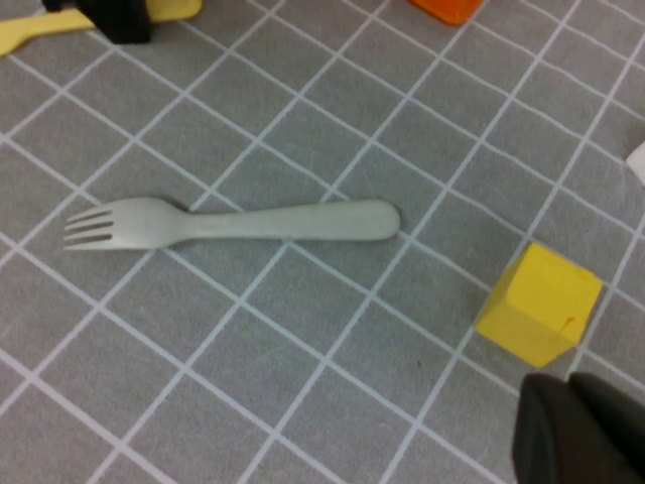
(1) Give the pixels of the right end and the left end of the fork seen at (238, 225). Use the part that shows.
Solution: (399, 221) and (63, 228)
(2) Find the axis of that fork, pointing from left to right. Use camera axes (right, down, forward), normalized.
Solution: [0.97, -0.03, 0.22]
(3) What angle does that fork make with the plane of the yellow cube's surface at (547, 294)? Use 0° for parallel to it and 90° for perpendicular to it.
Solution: 1°
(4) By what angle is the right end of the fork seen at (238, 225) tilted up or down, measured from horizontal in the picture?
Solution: up by 1°
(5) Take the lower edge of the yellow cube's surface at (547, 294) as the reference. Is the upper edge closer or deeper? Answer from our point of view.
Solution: deeper
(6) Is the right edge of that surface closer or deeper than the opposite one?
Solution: deeper
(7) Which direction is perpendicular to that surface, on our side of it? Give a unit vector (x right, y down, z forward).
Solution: [0.16, -0.44, -0.88]
